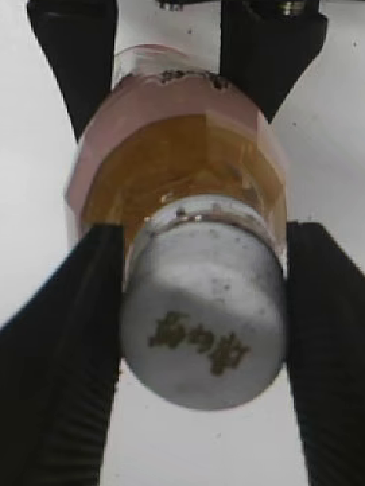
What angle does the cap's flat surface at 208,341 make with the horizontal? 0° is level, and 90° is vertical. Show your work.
Normal (right, down, forward): [-0.13, 0.42, -0.90]
Up: [0.11, 0.31, -0.95]
Result: 15 degrees
